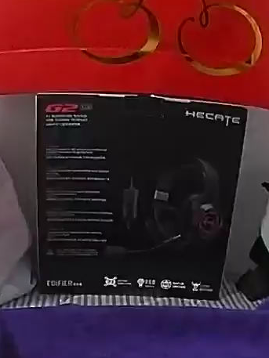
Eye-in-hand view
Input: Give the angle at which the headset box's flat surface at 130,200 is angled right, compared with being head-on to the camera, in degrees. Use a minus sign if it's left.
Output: 4
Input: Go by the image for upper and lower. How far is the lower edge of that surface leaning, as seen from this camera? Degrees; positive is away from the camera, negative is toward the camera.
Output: 15
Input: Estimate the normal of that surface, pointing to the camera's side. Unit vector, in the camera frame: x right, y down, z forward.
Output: [0.07, 0.22, -0.97]
